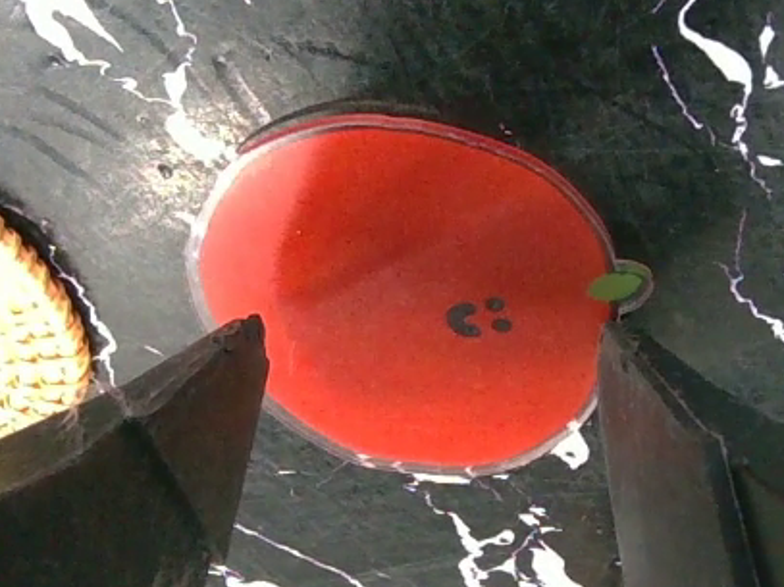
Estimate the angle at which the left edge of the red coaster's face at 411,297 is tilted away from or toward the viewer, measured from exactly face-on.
13 deg away from the viewer
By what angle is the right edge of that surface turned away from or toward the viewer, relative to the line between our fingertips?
8 deg toward the viewer
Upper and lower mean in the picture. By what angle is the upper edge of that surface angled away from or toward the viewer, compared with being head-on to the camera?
41 deg toward the viewer
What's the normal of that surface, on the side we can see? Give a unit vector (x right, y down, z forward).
x=-0.19, y=0.64, z=-0.74
